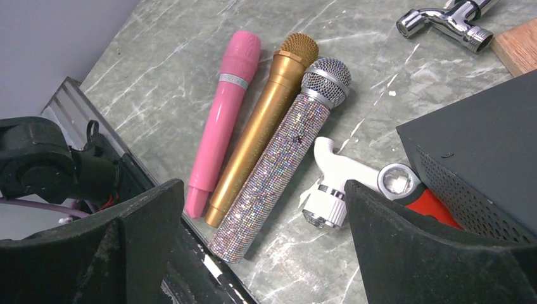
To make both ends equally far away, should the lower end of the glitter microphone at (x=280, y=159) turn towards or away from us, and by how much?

Turn it 1 deg towards us

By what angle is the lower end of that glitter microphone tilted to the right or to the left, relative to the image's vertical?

31 deg left

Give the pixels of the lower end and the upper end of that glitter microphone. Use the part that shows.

(x=220, y=258) and (x=340, y=61)

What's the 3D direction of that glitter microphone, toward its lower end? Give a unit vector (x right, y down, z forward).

(-0.52, 0.85, 0.02)

